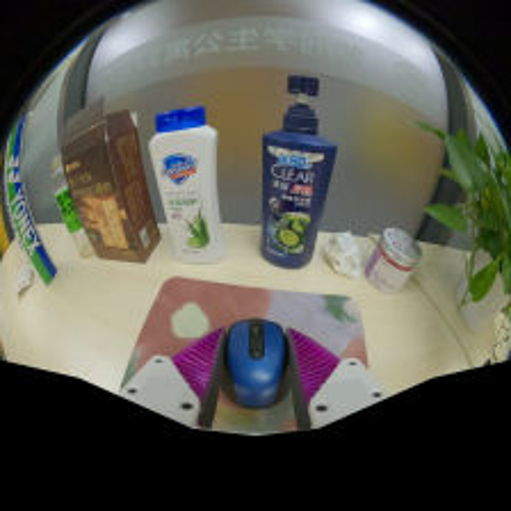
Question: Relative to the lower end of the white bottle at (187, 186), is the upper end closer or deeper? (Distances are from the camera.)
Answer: closer

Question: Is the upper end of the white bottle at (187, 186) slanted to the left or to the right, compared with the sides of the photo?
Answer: left

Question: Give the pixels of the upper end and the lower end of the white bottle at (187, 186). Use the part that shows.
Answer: (177, 109) and (203, 264)

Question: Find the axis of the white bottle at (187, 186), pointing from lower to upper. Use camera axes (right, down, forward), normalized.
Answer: (-0.01, -0.75, -0.66)

